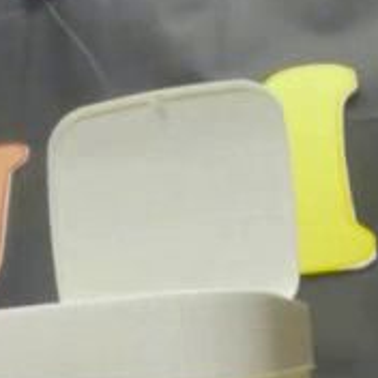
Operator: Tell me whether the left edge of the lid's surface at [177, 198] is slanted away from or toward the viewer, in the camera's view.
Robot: away from the viewer
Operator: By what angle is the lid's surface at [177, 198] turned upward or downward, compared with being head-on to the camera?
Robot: upward by 9 deg
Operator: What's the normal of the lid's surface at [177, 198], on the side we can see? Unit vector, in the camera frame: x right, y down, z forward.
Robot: (-0.34, -0.16, -0.93)
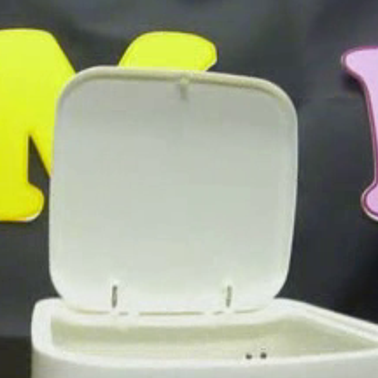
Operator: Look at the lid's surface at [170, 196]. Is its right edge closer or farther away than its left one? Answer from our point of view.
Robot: farther away
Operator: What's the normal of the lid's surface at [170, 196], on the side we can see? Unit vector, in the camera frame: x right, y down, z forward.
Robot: (0.21, 0.00, -0.98)
